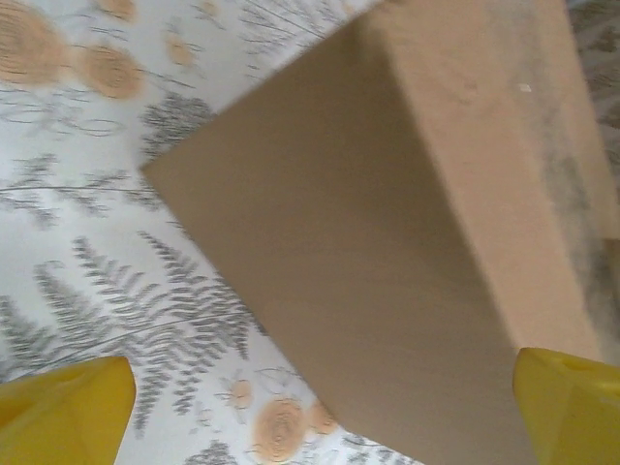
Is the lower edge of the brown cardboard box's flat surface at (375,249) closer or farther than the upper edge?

Farther.

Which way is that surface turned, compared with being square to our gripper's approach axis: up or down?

Down.

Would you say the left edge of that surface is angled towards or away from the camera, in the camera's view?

Away.

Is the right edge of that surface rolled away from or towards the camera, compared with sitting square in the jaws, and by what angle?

Towards by 36 degrees.

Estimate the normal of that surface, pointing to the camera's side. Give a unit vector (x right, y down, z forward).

[-0.59, 0.60, -0.54]

